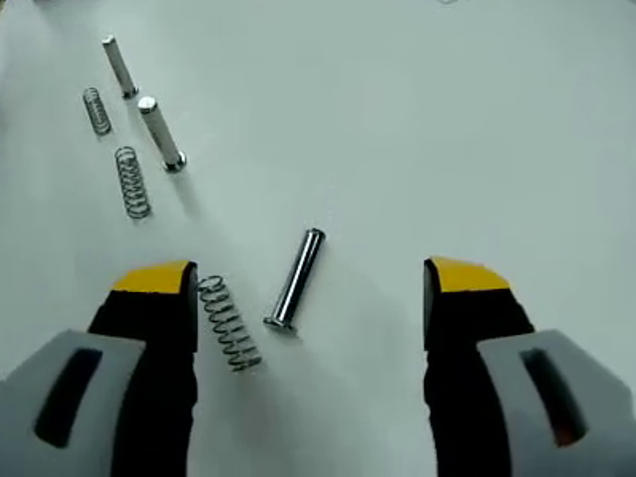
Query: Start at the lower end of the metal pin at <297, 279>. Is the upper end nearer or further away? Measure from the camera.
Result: further away
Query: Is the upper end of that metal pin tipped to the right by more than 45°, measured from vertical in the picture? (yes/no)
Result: no
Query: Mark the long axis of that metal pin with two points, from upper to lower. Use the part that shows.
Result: <317, 229> and <276, 329>
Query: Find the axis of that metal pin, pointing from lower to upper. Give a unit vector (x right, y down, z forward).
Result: [0.31, -0.85, 0.42]
